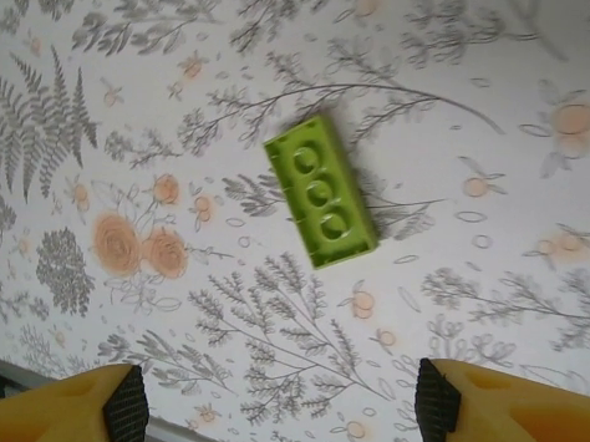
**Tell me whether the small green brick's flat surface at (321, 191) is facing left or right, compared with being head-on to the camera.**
Left.

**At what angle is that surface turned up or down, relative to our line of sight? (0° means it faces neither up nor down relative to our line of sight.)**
Down by 9°.

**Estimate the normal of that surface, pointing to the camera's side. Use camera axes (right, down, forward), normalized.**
[-0.41, 0.19, -0.89]

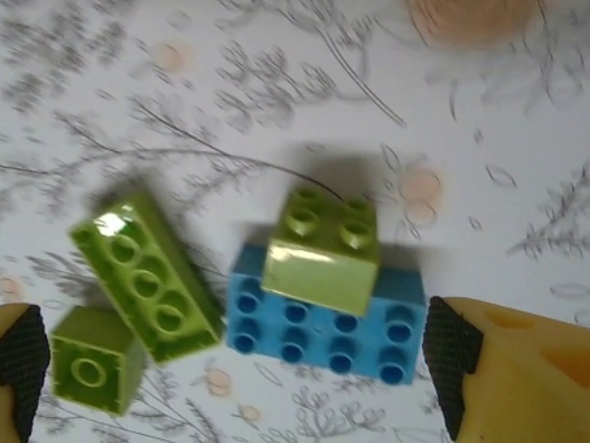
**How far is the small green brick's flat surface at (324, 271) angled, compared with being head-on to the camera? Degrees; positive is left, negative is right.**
6

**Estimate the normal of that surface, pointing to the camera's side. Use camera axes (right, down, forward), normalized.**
[-0.14, 0.45, -0.88]

